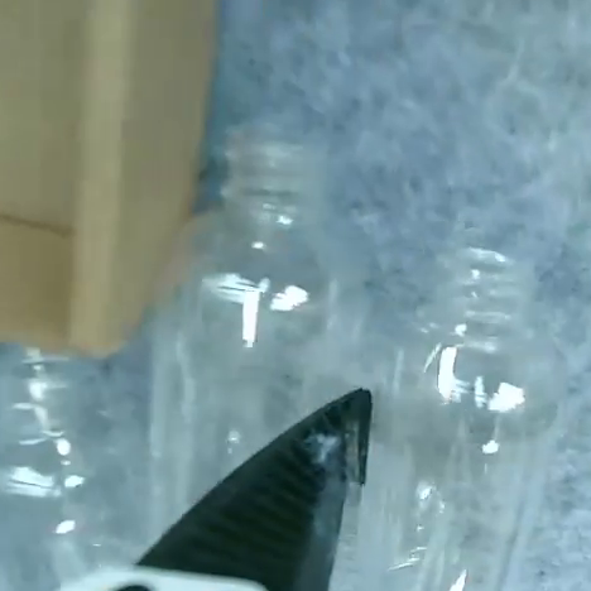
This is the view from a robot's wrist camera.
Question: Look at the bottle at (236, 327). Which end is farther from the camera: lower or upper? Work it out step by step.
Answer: Ends: upper (290, 134); lower (176, 539)
Axis, lower to upper (right, down, forward): (0.27, -0.84, -0.46)
Result: Lower

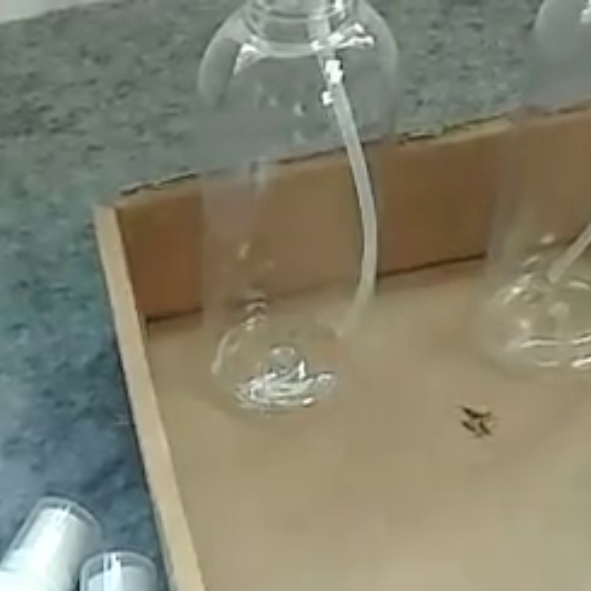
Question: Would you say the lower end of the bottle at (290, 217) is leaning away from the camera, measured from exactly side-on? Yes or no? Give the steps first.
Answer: Ends: lower (269, 410); upper (314, 0)
Axis, upper to lower (right, down, forward): (-0.06, 0.62, 0.78)
Result: Yes

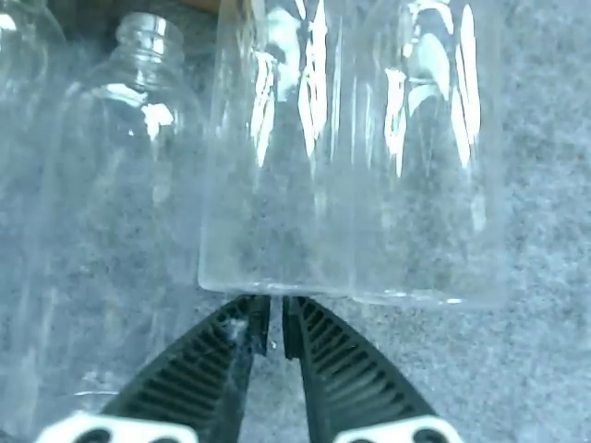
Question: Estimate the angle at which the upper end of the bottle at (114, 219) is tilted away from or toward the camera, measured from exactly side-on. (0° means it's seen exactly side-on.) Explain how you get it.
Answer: Ends: upper (158, 17); lower (68, 436)
Axis, lower to upper (right, down, forward): (0.15, -0.98, 0.13)
Result: Away by 5 deg

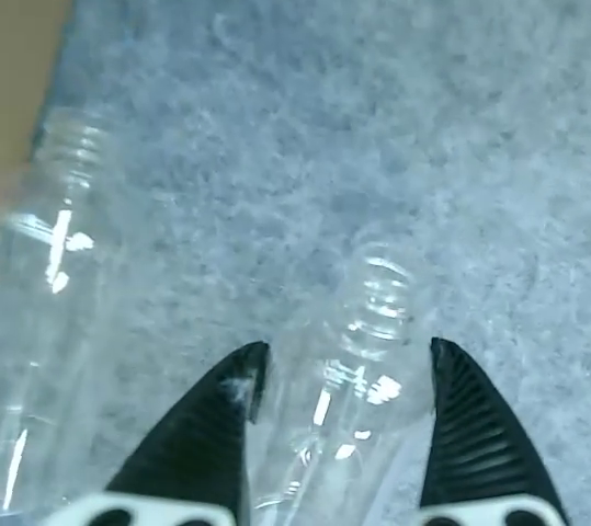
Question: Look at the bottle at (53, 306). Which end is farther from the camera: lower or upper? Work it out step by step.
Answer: Ends: upper (76, 109); lower (33, 518)
Axis, lower to upper (right, down, forward): (0.25, -0.91, -0.34)
Result: Lower

